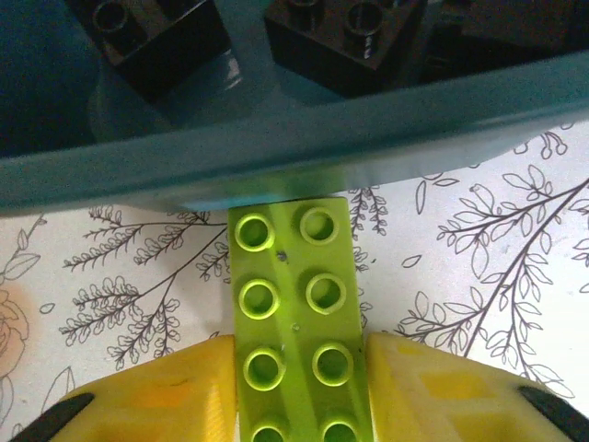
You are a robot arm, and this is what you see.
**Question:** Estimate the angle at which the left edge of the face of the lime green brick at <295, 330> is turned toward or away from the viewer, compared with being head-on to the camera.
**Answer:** Away from the viewer by 3°

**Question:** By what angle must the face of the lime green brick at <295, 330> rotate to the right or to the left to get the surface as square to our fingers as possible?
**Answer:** Turn it to the right by 2°

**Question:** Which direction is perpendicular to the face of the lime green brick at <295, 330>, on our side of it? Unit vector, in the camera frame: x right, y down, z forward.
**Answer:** [-0.05, -0.13, -0.99]

